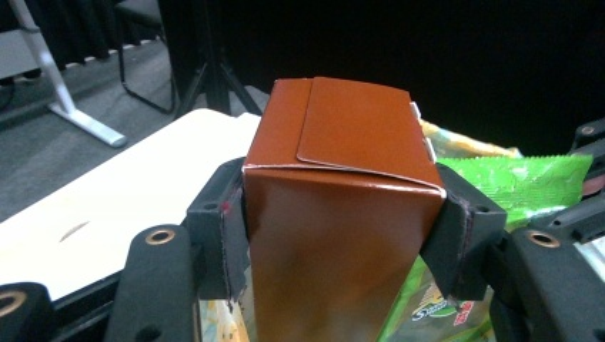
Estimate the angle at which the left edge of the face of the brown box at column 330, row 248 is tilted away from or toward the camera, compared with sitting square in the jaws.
3° away from the camera
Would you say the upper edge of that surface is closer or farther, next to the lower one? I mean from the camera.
Closer
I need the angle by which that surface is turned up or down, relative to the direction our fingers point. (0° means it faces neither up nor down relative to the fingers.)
16° down
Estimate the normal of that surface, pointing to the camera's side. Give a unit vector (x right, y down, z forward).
x=-0.06, y=0.55, z=-0.83
